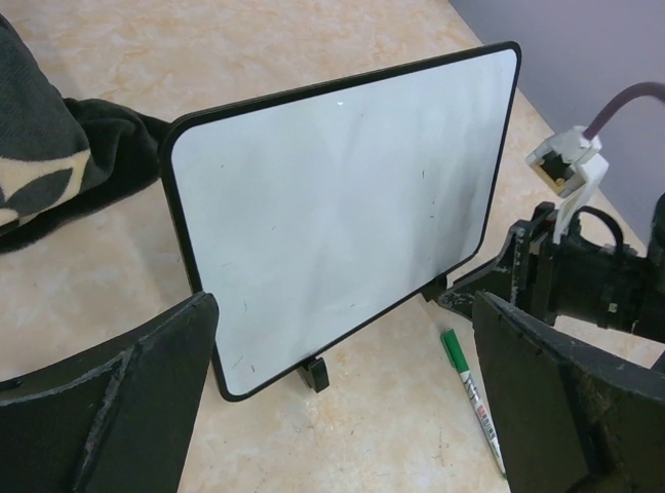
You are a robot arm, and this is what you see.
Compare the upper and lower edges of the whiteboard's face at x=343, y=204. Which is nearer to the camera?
The upper edge

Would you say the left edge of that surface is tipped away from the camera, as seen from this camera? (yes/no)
No

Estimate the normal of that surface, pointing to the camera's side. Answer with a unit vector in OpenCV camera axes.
[0.62, 0.44, -0.65]

